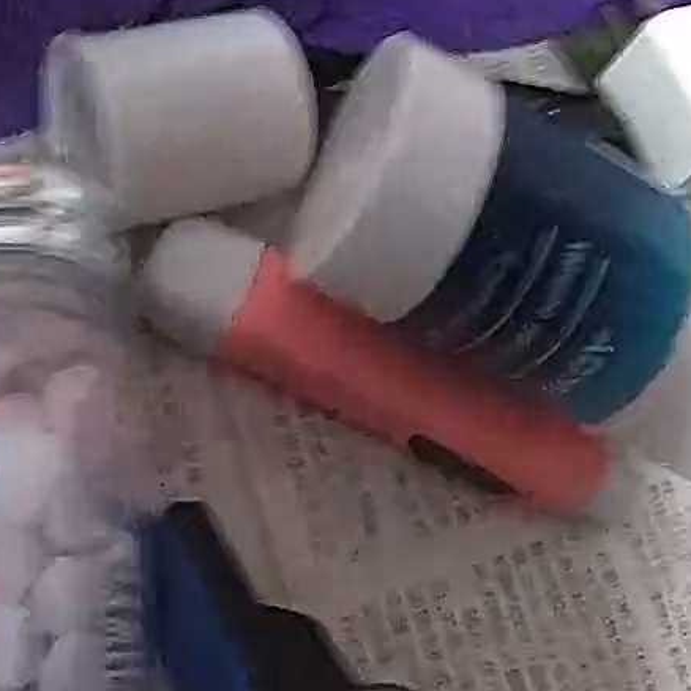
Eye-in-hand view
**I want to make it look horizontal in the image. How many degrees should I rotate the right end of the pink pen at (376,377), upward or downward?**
Turn it 27 degrees upward

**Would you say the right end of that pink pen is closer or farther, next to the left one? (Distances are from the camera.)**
Farther

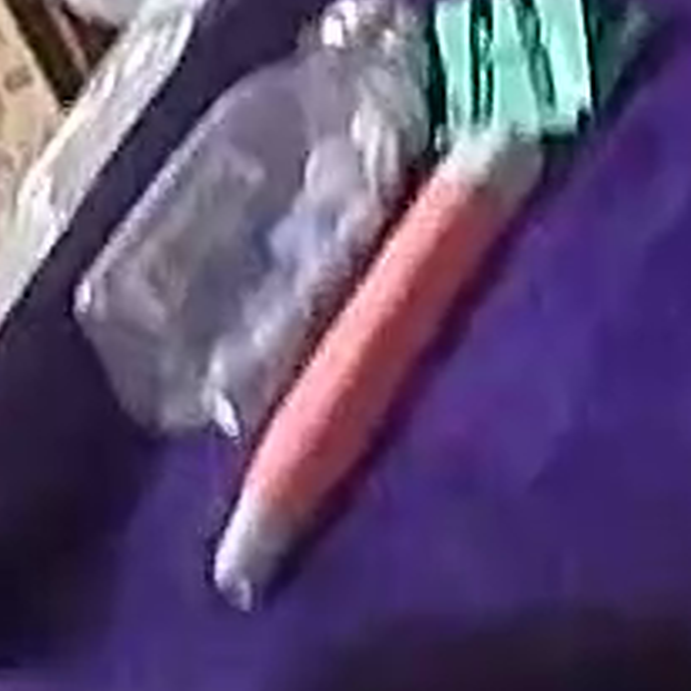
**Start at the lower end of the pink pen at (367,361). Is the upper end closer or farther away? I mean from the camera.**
Farther away

